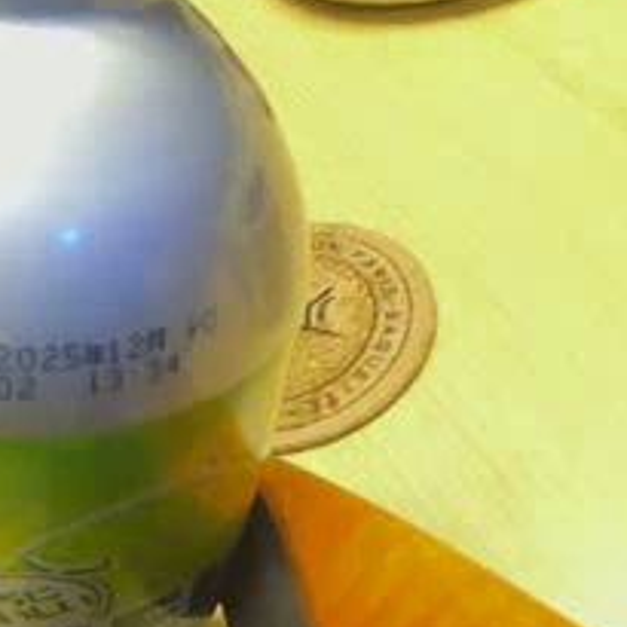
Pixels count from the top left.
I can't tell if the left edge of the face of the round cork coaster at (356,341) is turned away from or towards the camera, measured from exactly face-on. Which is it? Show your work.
Normal (right, down, forward): (-0.24, -0.54, -0.80)
Result: away from the camera

